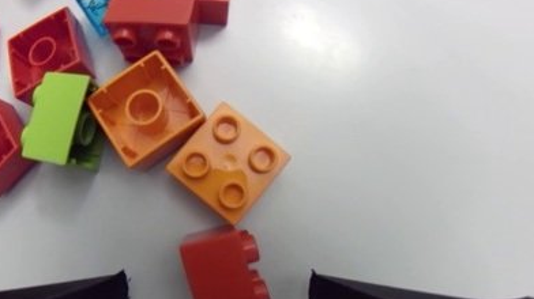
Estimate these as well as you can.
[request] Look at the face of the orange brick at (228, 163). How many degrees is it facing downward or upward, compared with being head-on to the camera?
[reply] Upward by 8°
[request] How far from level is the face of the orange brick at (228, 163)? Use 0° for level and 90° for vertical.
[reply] 3°
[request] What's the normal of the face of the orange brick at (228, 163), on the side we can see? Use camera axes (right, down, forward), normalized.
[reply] (0.22, -0.18, -0.96)
